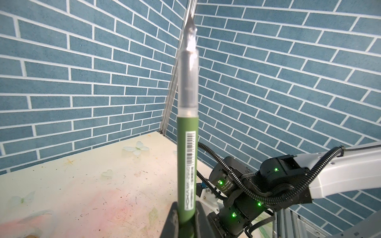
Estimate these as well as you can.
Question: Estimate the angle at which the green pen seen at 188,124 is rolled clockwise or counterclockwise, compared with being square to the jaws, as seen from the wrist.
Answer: 1° clockwise

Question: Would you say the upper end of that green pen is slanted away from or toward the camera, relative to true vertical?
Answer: away

